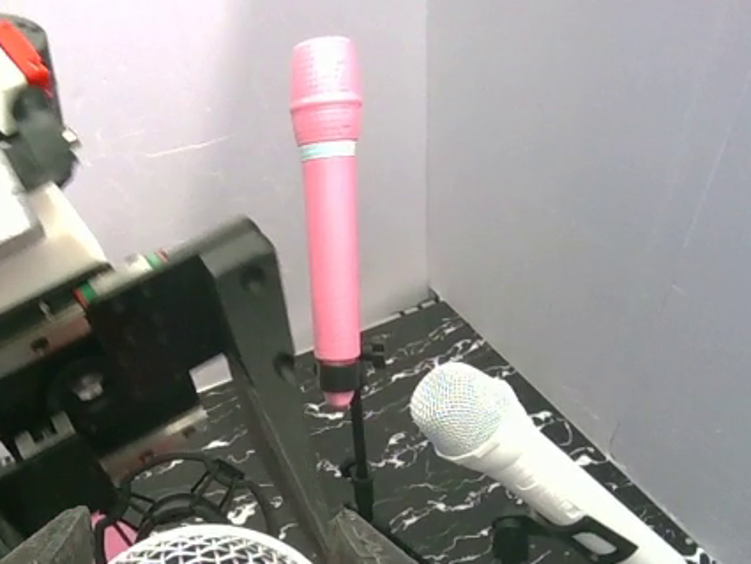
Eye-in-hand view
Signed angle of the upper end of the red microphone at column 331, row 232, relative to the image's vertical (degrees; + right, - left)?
-3
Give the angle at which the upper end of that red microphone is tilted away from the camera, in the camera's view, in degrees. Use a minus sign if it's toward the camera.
-5
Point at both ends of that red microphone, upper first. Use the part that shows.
column 322, row 37 and column 340, row 405
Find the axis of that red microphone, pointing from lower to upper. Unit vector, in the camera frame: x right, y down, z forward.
[-0.05, -0.99, -0.15]
